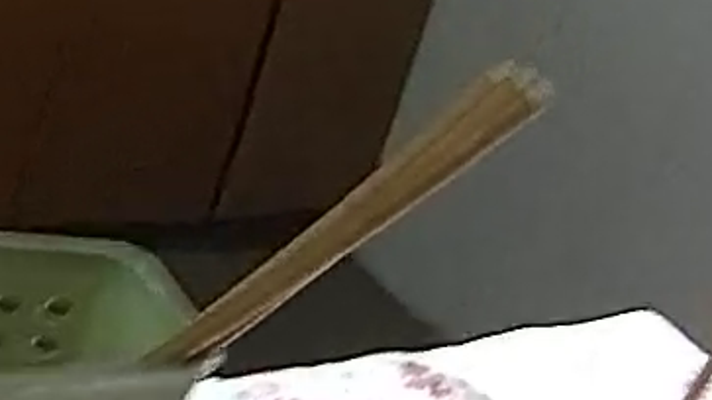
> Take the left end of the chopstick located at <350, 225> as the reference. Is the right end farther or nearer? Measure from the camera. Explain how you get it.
Ends: right <536, 67>; left <152, 371>
Axis, left to right (right, down, forward): x=0.76, y=-0.57, z=-0.32
Result: nearer
